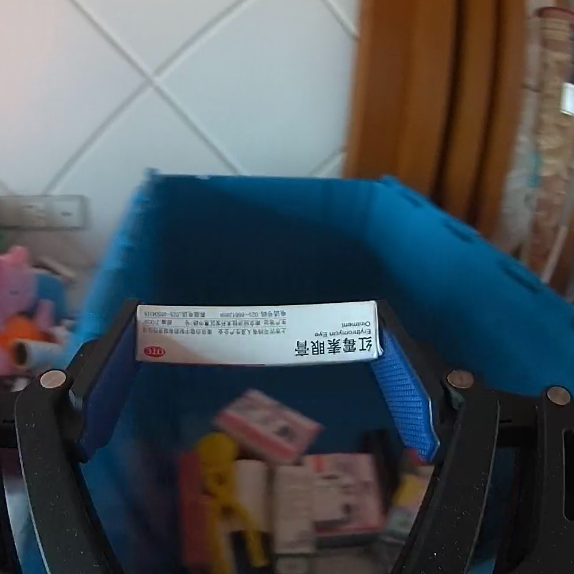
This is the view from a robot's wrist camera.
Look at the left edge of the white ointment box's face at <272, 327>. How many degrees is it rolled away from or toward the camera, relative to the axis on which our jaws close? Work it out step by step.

Normal (right, down, forward): [0.06, -0.24, -0.97]
Line between the fingertips: [1.00, -0.01, 0.08]
Result: away from the camera by 1°

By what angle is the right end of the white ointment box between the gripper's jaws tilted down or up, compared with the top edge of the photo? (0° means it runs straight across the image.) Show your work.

Ends: right <381, 335>; left <135, 329>
Result: down by 1°

